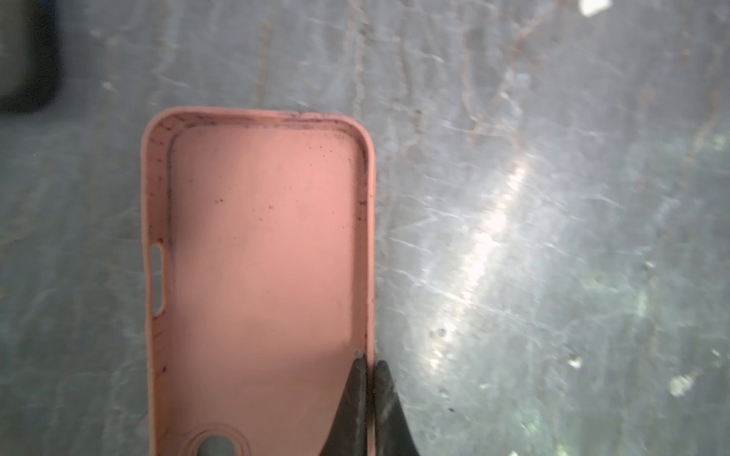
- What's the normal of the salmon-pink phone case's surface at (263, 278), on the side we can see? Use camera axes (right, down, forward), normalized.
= [0.03, 0.06, -1.00]
